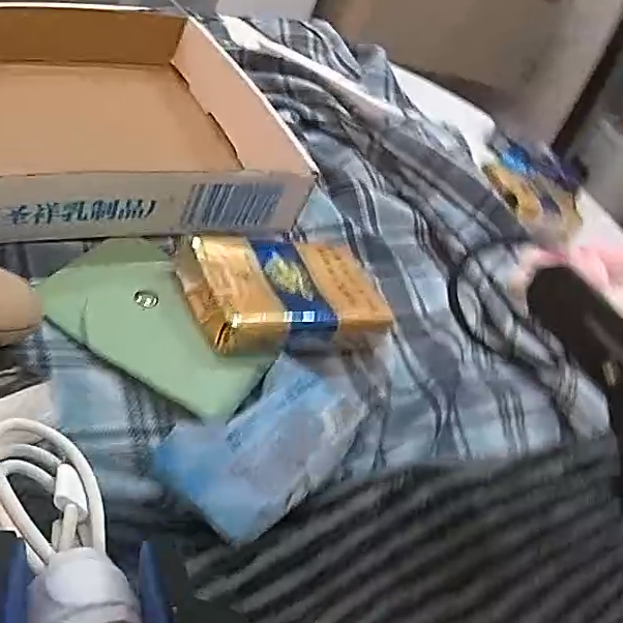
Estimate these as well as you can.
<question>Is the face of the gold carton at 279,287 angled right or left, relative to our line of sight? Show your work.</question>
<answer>Normal (right, down, forward): (0.41, -0.69, -0.60)
Result: Right</answer>
